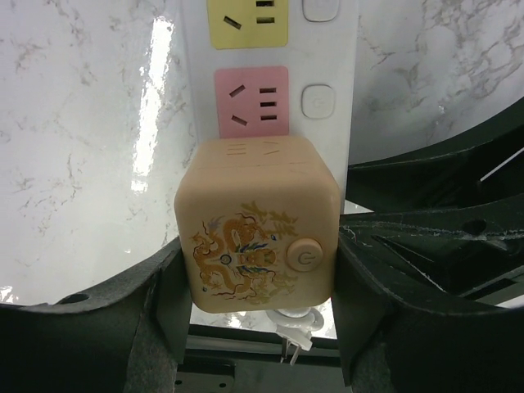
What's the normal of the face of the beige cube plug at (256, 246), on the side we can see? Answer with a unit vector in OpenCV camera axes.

[0.05, 0.41, -0.91]

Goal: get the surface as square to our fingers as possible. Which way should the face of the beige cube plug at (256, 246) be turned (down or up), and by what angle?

turn it 26° down

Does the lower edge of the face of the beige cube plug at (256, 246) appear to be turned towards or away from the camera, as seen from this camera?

away

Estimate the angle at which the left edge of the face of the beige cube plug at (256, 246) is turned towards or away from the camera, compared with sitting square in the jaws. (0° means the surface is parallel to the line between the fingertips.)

4° towards

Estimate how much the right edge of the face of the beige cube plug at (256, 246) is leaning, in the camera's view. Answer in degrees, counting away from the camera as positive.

2

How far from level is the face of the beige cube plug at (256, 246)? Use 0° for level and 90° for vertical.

5°

